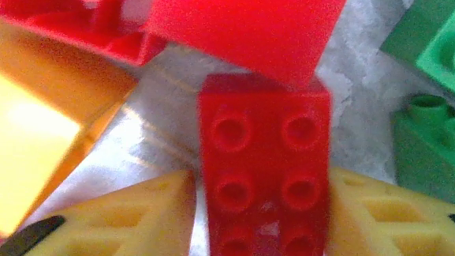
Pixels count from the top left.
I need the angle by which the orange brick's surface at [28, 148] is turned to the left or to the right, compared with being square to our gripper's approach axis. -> 4° to the right
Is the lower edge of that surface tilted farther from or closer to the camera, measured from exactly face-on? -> farther from the camera
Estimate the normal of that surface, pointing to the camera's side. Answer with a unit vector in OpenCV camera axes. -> (-0.02, 0.43, -0.90)
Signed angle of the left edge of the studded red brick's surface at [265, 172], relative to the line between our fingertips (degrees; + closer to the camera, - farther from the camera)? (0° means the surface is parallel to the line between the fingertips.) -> -1
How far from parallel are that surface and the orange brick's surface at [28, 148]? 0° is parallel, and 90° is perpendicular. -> 5°
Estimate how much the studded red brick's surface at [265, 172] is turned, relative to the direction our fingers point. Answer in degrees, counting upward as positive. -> 13
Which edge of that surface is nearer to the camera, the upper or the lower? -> the upper edge
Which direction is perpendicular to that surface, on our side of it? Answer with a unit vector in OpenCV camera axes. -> (-0.10, 0.39, -0.91)
